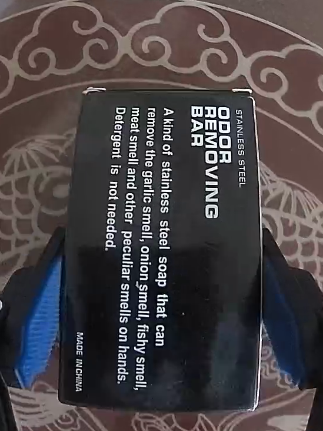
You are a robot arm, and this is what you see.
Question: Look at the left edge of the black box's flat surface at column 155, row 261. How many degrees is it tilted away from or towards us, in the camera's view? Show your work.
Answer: Normal (right, down, forward): [-0.01, -0.18, -0.98]
Result: away by 2 deg

